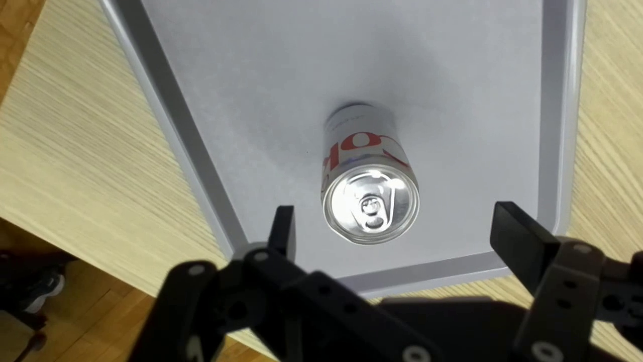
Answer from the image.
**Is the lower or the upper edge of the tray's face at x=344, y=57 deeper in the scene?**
lower

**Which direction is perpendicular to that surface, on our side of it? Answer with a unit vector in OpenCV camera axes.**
x=-0.02, y=0.50, z=-0.87

